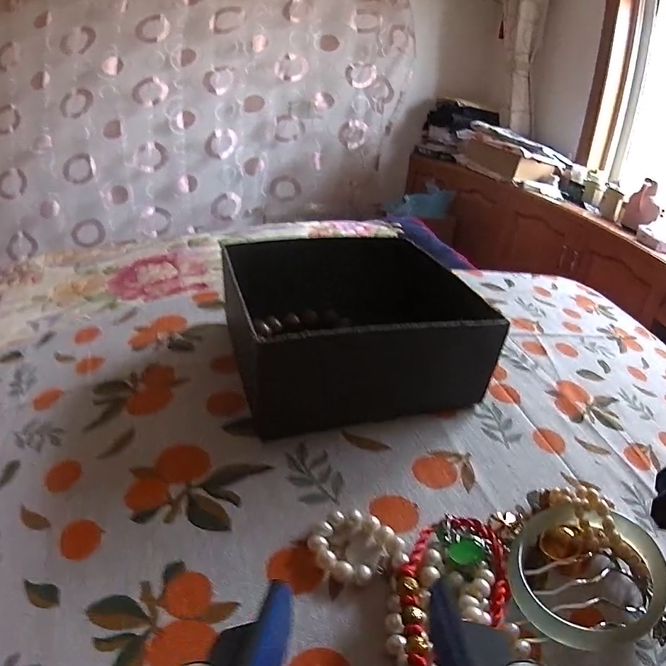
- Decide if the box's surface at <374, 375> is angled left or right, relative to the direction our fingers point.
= right
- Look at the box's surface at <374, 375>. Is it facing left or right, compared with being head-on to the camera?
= right
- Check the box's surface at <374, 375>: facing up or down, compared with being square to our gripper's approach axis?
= down
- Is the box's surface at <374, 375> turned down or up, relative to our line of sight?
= down
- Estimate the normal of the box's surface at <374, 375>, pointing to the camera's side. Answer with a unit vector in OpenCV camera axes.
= x=0.31, y=0.51, z=-0.80
